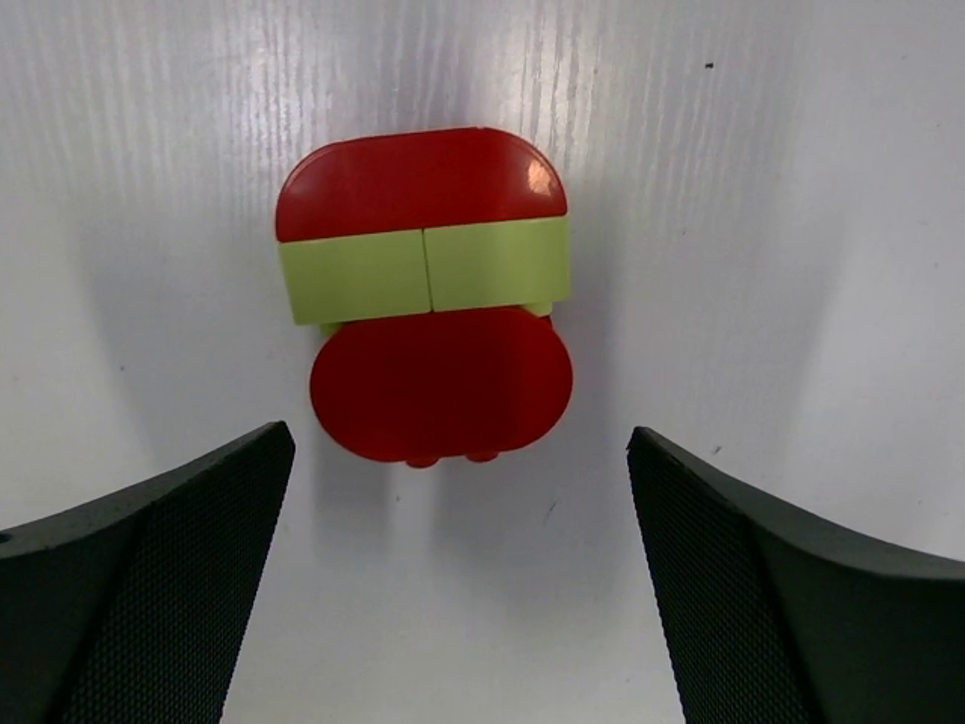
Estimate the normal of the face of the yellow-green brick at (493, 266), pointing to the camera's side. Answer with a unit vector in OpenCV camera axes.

[0.11, 0.39, -0.91]

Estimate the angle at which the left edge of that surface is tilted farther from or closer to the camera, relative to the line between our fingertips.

Closer to the camera by 7 degrees.

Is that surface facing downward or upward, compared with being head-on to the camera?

Downward.

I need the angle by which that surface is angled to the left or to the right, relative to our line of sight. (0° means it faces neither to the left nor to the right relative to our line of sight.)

To the right by 8 degrees.

